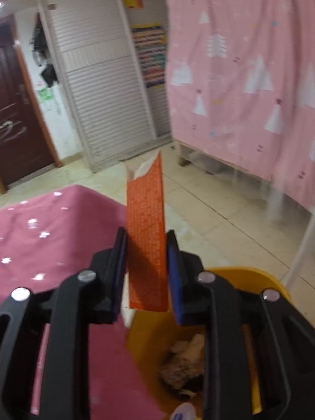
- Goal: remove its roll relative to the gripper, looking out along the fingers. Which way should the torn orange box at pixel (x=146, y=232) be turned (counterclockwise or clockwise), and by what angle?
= turn it 1 deg clockwise
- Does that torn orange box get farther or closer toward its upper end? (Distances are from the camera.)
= farther
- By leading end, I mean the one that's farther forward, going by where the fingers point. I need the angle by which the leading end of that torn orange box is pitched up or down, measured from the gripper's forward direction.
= 53 deg up
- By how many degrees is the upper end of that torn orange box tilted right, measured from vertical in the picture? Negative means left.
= 0
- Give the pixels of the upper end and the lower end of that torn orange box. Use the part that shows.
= (x=145, y=151) and (x=147, y=312)
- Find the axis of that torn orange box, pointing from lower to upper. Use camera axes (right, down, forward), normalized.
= (-0.02, -0.96, 0.26)
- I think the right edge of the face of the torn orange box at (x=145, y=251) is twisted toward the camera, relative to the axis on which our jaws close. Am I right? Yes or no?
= yes
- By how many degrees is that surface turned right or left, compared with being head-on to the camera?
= 26 deg left
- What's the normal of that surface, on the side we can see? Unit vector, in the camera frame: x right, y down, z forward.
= (-0.39, -0.25, -0.89)
